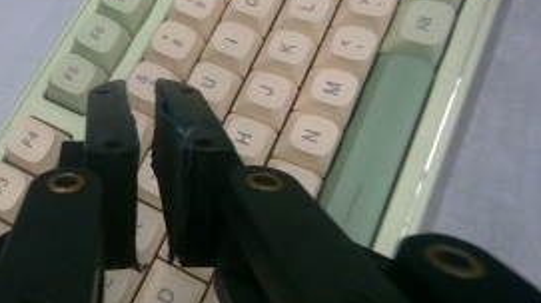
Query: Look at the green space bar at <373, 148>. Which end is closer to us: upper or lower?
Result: lower
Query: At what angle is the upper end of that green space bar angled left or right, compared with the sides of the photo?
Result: right by 22 degrees
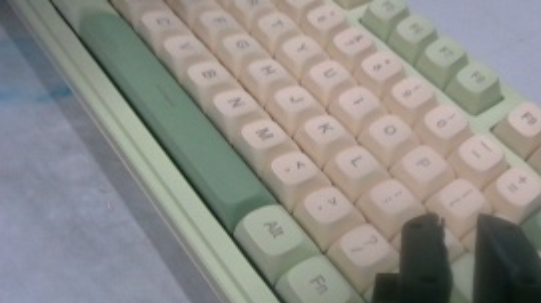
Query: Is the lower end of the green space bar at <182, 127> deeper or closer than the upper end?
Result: closer
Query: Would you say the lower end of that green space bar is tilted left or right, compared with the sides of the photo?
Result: right
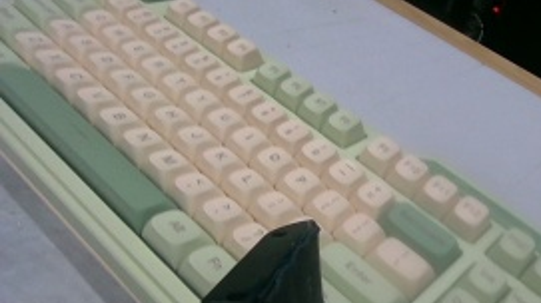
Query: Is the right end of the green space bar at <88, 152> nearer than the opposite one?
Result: yes
